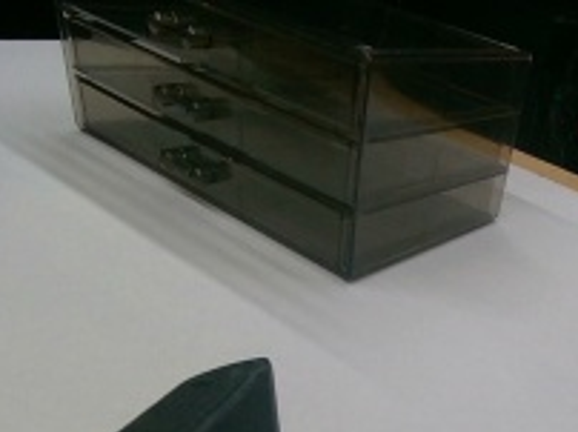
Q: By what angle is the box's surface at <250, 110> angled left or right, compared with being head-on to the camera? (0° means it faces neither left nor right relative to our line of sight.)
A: 53° left
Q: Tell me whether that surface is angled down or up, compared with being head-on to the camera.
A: down
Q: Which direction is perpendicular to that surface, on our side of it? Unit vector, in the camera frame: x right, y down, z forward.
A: x=-0.76, y=0.22, z=-0.61
